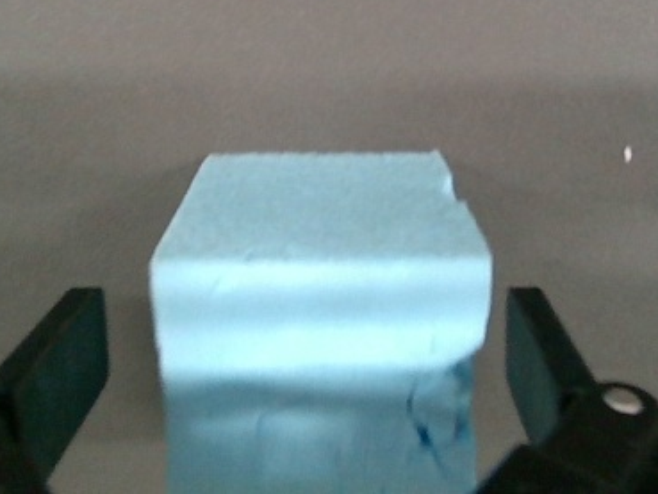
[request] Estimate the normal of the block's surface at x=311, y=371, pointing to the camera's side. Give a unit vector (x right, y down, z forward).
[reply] x=0.03, y=0.35, z=-0.94
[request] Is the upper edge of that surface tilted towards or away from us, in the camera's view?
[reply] Towards us.
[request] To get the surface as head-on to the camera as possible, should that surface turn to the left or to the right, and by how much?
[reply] 0°.
